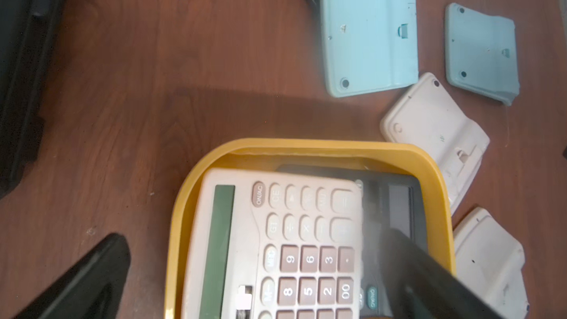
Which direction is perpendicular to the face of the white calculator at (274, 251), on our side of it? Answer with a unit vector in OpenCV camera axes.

[0.45, 0.03, -0.89]

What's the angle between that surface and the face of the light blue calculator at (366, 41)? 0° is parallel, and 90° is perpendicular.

14°

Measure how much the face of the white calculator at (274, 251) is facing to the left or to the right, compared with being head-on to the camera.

to the right by 26°

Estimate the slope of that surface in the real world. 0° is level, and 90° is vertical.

2°

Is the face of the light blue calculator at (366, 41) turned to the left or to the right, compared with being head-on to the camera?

to the right

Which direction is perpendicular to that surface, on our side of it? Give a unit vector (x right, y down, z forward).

[0.34, 0.24, -0.91]

